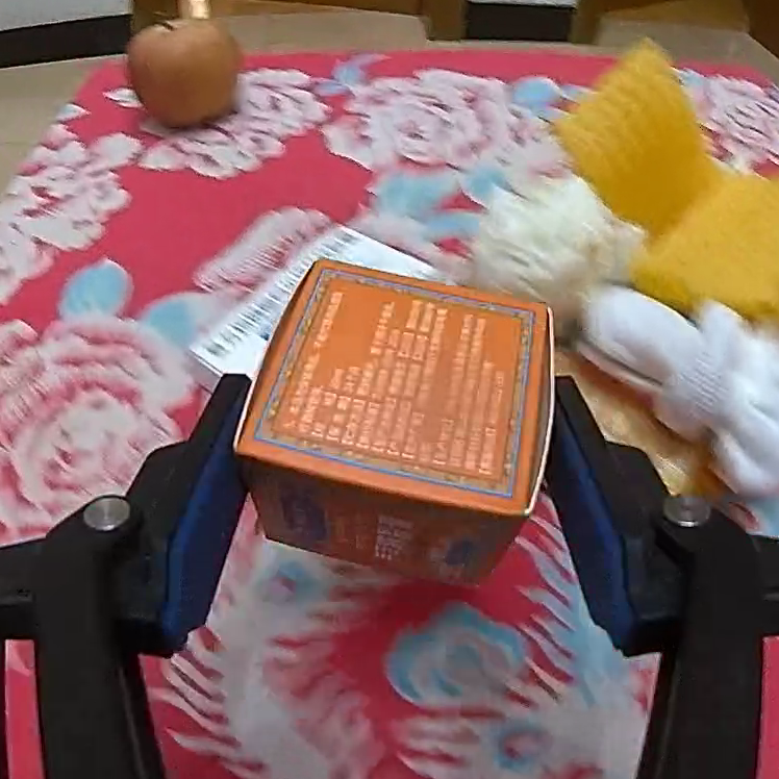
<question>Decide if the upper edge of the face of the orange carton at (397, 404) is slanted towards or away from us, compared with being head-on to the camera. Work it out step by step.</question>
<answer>Normal (right, down, forward): (0.06, -0.53, -0.85)
Result: Away</answer>
